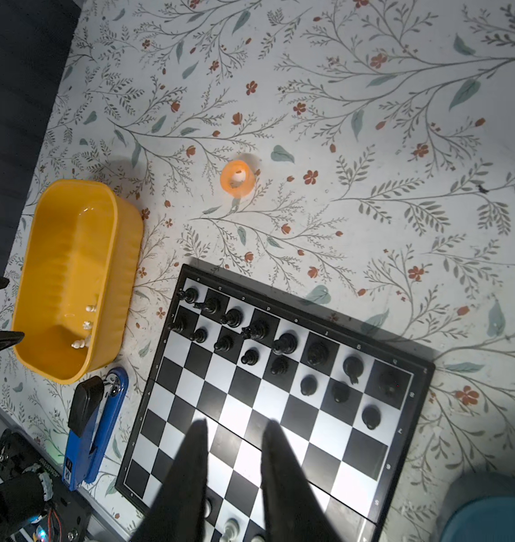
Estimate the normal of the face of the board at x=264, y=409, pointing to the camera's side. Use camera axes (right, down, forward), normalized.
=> x=-0.35, y=-0.10, z=-0.93
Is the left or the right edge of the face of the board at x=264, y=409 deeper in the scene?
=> the left edge
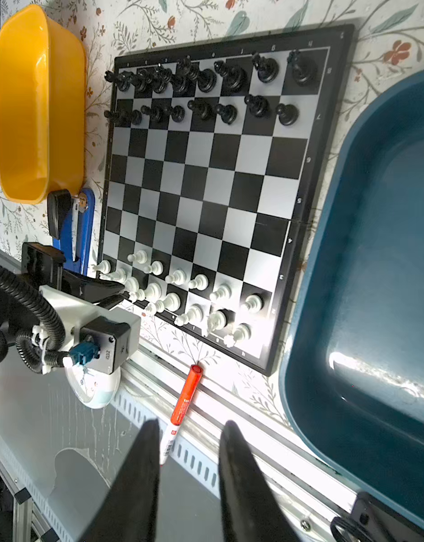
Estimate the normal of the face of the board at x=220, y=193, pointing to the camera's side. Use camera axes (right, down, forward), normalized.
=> x=-0.55, y=0.11, z=-0.83
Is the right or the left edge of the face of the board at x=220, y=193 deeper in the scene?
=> the left edge
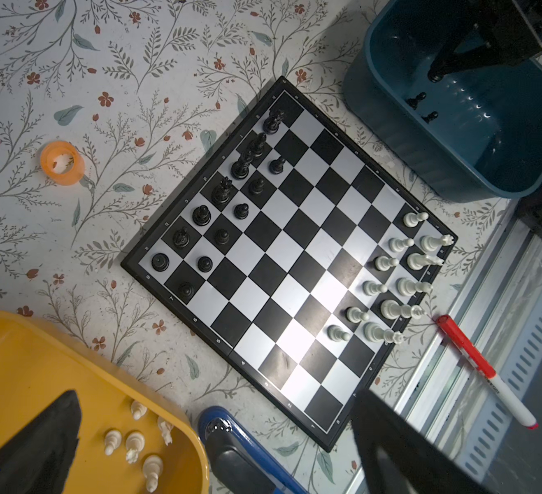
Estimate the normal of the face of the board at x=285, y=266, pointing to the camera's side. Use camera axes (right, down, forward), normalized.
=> x=0.32, y=-0.13, z=-0.94
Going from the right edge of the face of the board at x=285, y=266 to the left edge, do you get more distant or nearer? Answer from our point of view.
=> nearer
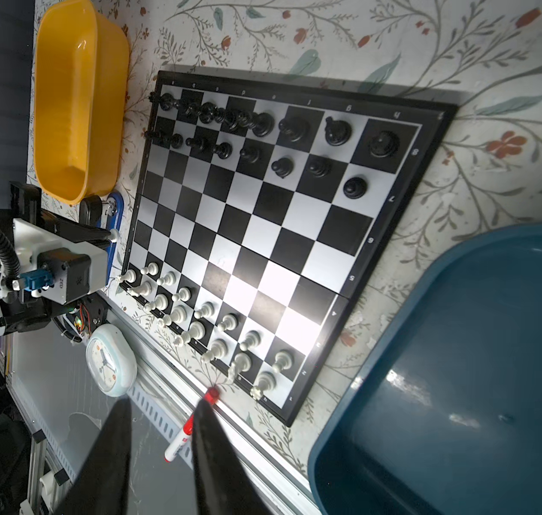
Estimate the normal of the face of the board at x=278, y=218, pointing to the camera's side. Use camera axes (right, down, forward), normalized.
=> x=-0.38, y=0.15, z=-0.91
